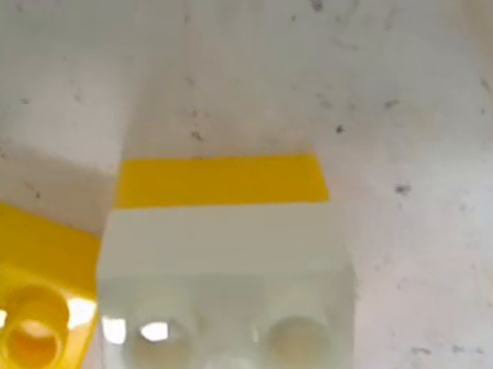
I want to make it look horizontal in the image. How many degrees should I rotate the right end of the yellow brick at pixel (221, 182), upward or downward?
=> turn it downward by 2 degrees
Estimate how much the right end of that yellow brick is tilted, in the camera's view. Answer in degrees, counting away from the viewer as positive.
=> 5
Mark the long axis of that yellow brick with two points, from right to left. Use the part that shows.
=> (327, 177) and (115, 186)
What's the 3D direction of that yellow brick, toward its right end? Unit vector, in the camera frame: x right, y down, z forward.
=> x=0.99, y=-0.04, z=0.11
